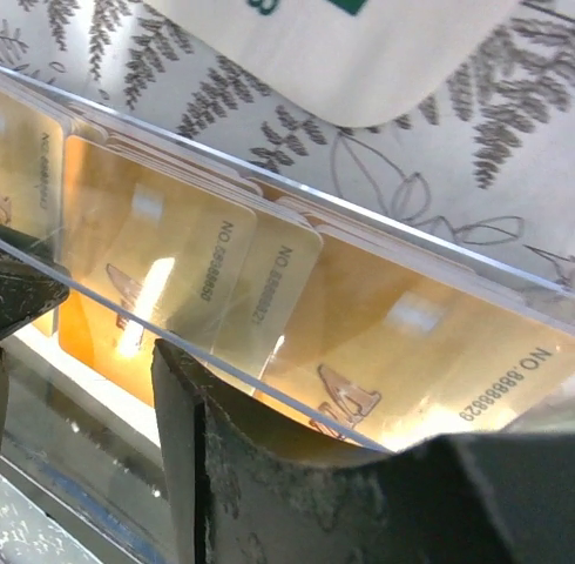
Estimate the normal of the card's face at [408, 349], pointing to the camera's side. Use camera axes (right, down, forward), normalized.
(-0.15, 0.37, -0.92)
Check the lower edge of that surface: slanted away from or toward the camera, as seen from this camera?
Away from the camera
